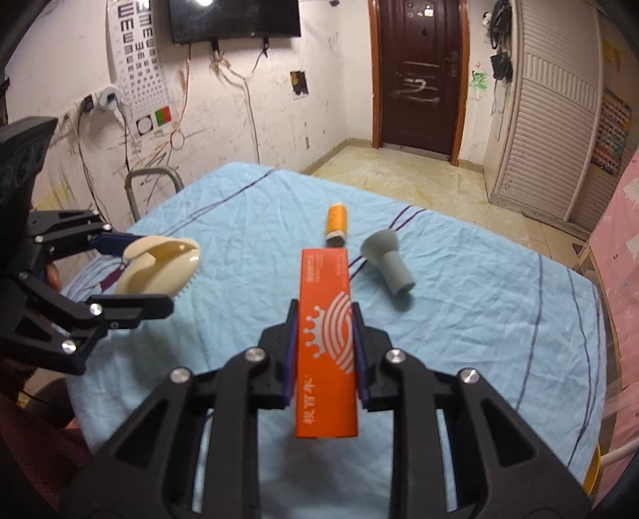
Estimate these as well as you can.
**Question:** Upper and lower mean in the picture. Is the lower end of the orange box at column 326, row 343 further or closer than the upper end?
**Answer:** Closer

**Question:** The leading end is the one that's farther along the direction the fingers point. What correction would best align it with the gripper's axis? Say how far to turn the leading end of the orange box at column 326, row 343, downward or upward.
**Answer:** Turn it down by 38 degrees

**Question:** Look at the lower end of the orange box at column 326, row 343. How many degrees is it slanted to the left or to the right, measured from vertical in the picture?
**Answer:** Right by 2 degrees

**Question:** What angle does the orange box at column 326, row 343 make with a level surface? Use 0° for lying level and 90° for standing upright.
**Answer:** 9 degrees

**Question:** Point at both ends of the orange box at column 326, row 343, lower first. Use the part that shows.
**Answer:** column 329, row 437 and column 323, row 248

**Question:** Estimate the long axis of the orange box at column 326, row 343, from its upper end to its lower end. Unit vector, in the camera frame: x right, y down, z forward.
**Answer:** [0.01, 0.81, -0.58]

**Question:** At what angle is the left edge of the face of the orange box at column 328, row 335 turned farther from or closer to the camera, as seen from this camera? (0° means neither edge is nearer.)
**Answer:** 0 degrees

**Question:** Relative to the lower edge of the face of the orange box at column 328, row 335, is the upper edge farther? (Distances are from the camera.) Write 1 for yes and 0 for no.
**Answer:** 1

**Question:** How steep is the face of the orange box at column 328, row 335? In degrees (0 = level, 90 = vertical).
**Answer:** 9 degrees

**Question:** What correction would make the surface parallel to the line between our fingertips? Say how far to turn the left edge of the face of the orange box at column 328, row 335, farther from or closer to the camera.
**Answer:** Turn it closer to the camera by 2 degrees

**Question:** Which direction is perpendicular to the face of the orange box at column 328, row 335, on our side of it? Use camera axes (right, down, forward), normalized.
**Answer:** [-0.04, -0.58, -0.81]

